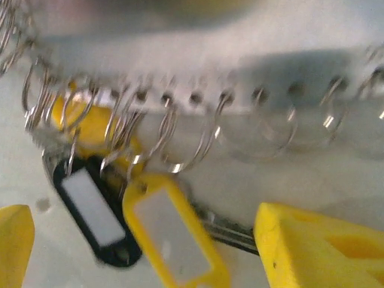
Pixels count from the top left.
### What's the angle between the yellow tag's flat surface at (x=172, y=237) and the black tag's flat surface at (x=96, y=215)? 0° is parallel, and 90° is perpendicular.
1 degree.

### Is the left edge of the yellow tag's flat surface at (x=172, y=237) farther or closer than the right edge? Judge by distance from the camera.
Farther.

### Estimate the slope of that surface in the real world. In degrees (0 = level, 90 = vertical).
7 degrees.

